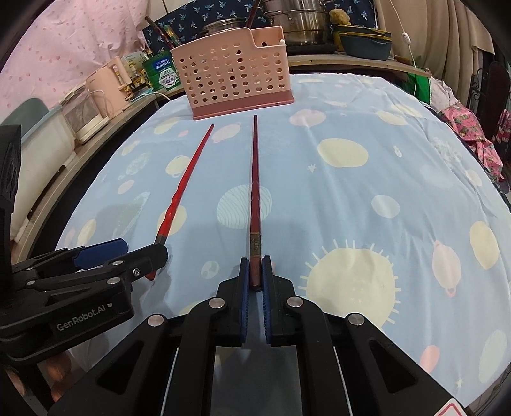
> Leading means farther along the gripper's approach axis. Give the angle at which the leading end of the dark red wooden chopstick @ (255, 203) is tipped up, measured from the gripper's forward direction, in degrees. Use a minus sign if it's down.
36
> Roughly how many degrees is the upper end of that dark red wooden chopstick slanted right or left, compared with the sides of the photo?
0°
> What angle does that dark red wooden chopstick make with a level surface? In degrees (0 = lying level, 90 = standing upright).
1°
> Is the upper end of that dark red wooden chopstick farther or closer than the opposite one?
farther
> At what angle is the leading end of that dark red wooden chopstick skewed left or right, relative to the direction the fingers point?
0°
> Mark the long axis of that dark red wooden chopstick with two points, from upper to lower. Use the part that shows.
(255, 115) and (255, 291)
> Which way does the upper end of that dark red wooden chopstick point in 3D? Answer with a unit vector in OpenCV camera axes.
[0.00, -0.76, 0.65]
